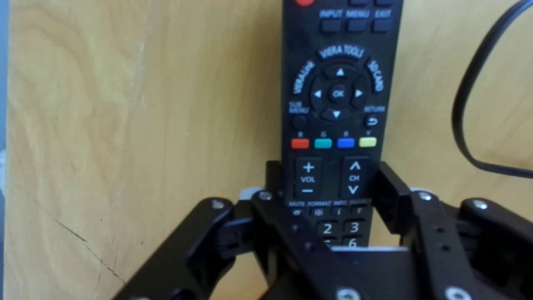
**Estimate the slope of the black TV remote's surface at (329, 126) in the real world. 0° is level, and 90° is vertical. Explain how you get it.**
Normal (right, down, forward): [0.05, 0.36, -0.93]
Up: [-0.05, 0.37, -0.93]
Result: 6°

